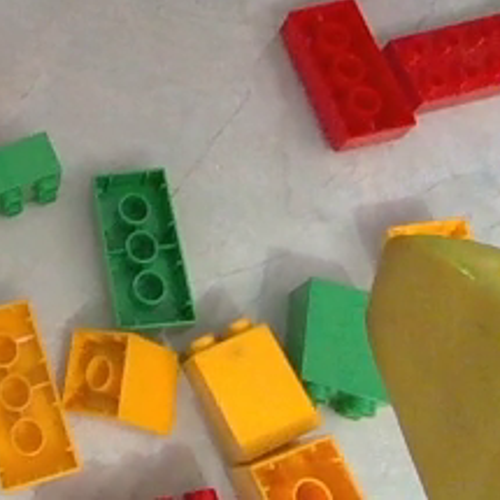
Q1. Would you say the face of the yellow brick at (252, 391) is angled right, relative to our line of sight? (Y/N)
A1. Y

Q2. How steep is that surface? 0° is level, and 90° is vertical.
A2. 3 deg

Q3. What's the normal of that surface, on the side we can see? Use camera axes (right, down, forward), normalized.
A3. (0.19, -0.25, -0.95)

